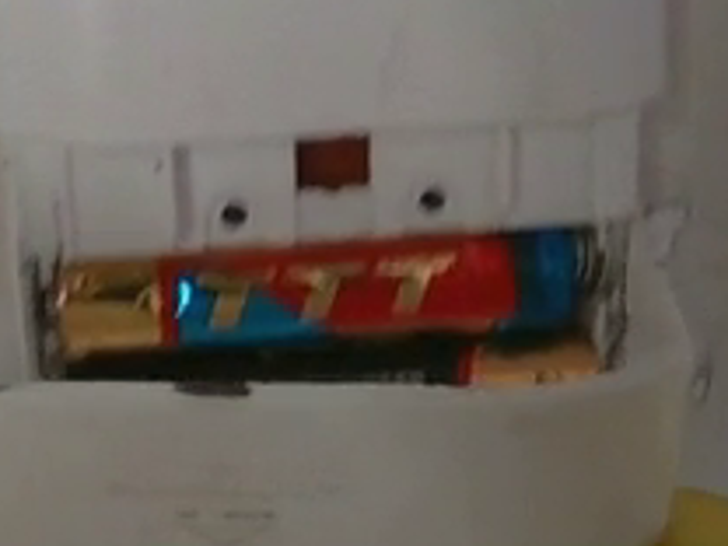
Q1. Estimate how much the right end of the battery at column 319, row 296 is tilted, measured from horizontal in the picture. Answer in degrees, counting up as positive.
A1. 3

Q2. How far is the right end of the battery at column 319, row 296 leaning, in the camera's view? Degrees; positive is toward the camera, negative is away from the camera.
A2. -7

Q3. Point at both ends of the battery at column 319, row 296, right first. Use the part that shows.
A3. column 600, row 280 and column 45, row 310

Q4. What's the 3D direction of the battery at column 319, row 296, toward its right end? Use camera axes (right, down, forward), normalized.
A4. (0.99, -0.06, 0.15)

